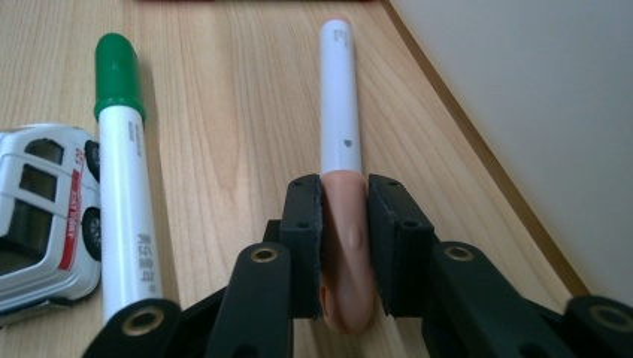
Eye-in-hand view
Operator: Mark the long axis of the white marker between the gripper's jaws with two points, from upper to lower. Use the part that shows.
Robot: 335,18 and 349,331
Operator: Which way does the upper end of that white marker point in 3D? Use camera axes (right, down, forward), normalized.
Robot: x=0.00, y=-0.88, z=0.48
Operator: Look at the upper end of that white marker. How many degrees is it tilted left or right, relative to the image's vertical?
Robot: 3° left
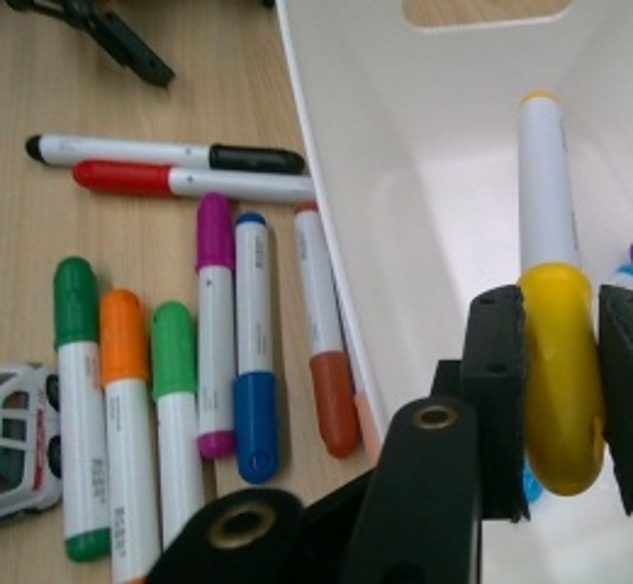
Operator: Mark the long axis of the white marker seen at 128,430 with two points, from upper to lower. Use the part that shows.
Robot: 122,290 and 135,582
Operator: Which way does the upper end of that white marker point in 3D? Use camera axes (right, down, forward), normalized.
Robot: x=-0.18, y=-0.86, z=0.48
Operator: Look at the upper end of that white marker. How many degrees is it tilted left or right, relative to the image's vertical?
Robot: 3° left
